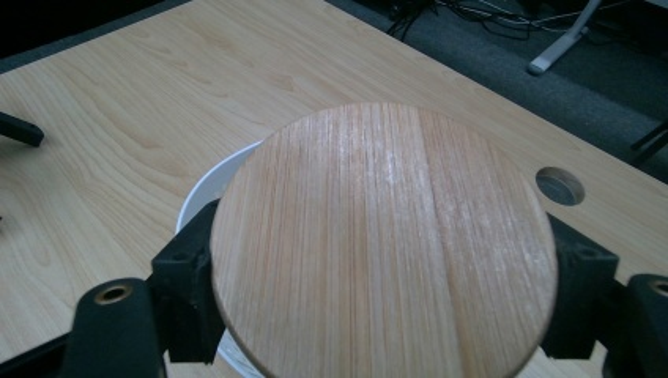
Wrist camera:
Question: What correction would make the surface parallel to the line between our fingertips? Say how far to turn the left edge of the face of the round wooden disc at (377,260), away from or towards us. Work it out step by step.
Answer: Normal (right, down, forward): (-0.01, -0.54, -0.84)
Line between the fingertips: (1.00, 0.01, 0.01)
Result: Turn it towards us by 1°

